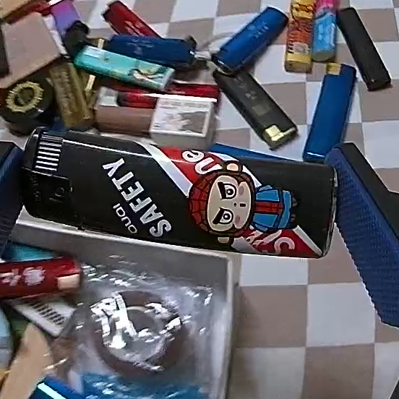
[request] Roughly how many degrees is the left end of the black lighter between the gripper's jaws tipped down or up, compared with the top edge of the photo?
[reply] 9° up
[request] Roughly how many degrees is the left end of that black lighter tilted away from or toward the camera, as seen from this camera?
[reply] 5° away from the camera
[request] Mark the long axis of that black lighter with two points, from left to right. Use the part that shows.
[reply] [21, 166] and [335, 216]
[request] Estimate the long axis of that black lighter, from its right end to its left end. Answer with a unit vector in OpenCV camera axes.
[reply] x=-0.99, y=-0.15, z=0.03
